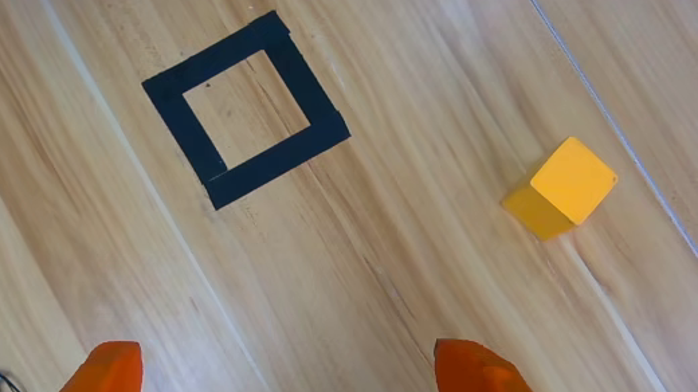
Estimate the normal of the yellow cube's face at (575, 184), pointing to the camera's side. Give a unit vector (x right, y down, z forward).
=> x=0.13, y=-0.29, z=-0.95
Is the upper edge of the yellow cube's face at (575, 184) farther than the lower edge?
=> yes
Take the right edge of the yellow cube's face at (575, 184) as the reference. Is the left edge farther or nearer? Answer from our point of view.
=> nearer
